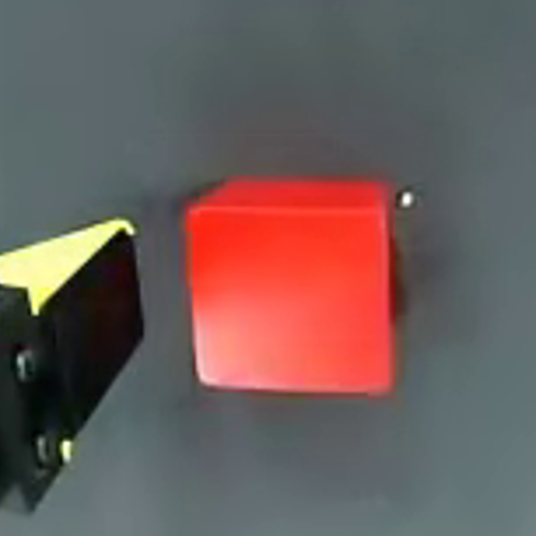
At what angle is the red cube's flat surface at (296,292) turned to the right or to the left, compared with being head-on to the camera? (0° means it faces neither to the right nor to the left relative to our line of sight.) 3° to the left.
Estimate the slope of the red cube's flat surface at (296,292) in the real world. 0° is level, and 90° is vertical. 4°.
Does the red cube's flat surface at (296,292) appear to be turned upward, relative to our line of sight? No.
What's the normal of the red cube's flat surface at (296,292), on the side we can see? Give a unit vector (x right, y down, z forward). [-0.09, 0.27, -0.96]
